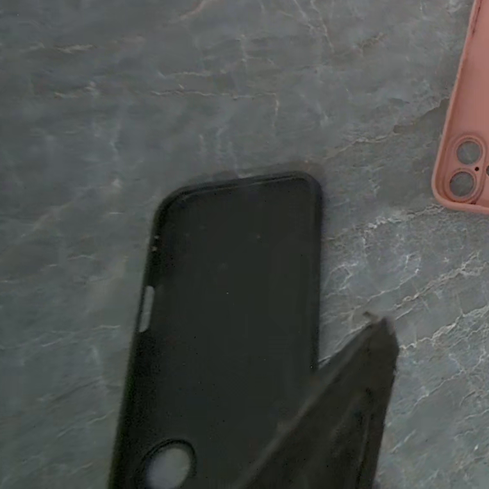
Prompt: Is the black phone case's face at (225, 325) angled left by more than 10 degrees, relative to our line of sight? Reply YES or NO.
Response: YES

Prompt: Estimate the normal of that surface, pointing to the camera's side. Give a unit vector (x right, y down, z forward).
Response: (-0.49, -0.11, -0.86)

